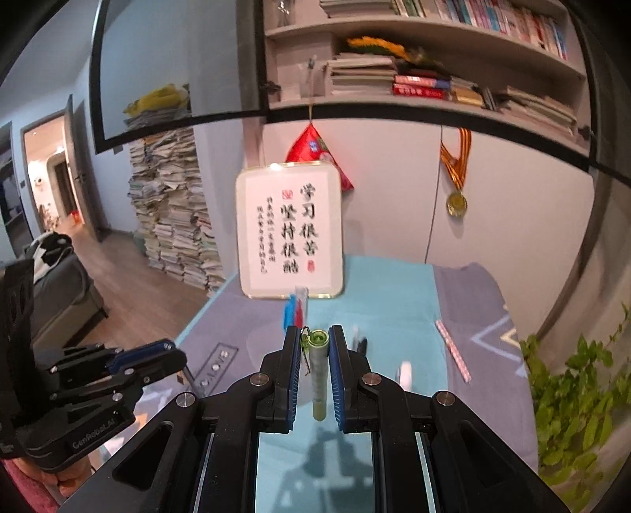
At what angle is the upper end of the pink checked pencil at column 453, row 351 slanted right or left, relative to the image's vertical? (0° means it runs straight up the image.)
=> 28 degrees left
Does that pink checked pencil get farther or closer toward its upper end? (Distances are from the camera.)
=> farther
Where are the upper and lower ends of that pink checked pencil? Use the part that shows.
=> column 437, row 320 and column 469, row 382
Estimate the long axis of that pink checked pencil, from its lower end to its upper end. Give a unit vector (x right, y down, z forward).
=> x=-0.11, y=-0.54, z=0.84
